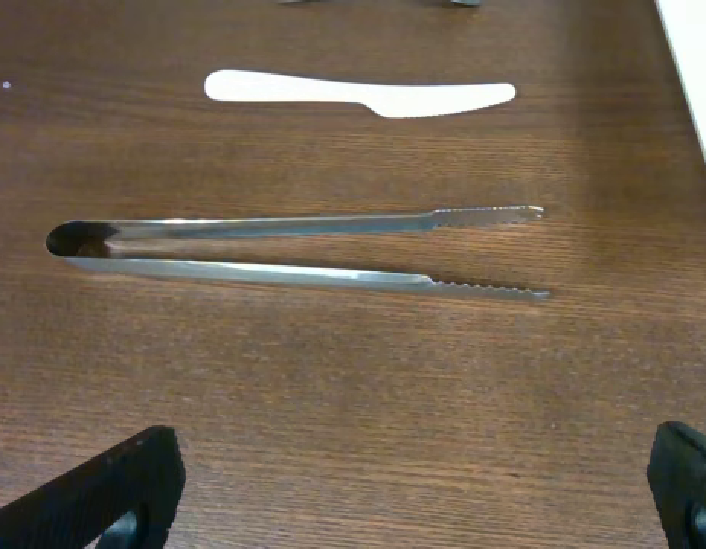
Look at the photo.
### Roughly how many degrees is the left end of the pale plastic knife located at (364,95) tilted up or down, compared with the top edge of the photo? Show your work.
Ends: left (205,83); right (513,106)
Result: Up by 4°.

